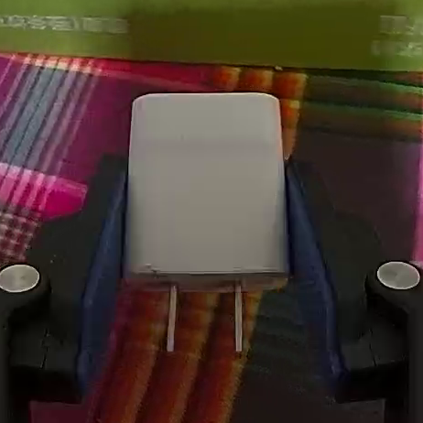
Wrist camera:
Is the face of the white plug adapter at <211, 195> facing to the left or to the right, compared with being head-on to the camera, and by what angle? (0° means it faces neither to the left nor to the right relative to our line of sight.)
left by 1 deg
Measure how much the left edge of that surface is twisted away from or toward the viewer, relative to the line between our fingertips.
away by 2 deg
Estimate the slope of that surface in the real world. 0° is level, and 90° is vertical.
7 deg
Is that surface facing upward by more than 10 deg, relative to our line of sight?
yep
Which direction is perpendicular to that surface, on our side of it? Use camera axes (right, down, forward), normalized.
(-0.02, -0.29, -0.96)
